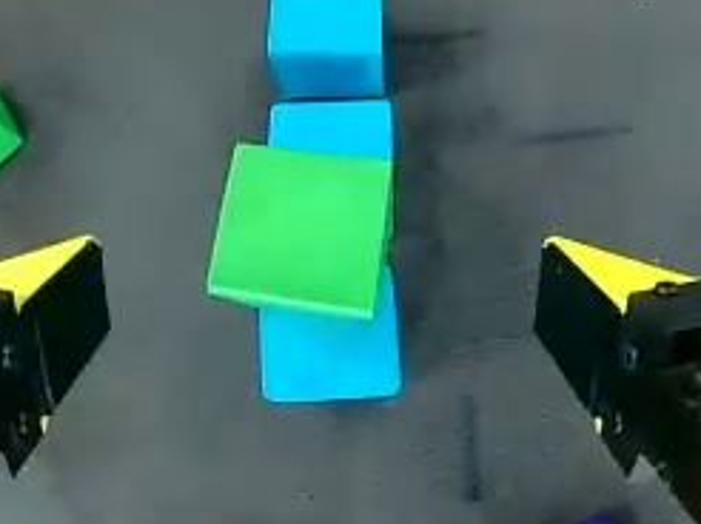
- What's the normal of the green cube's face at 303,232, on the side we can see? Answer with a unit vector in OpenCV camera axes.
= (-0.06, -0.12, -0.99)
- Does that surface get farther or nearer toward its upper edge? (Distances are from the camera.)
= farther
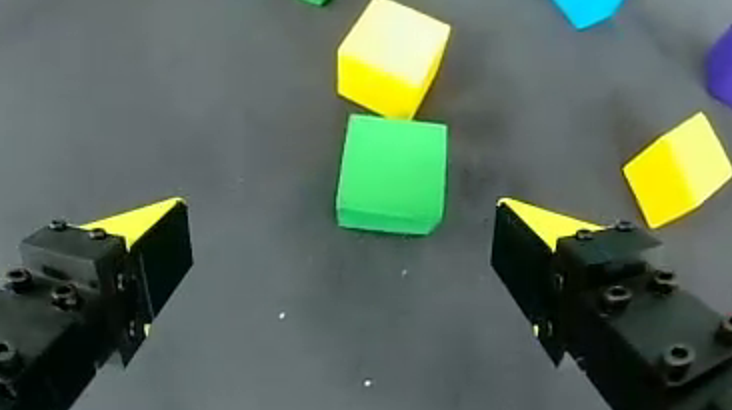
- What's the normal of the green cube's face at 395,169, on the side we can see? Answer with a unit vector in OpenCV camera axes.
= (0.03, -0.24, -0.97)
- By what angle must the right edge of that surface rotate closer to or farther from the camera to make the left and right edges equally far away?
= turn it closer to the camera by 5 deg
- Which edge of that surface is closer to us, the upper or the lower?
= lower
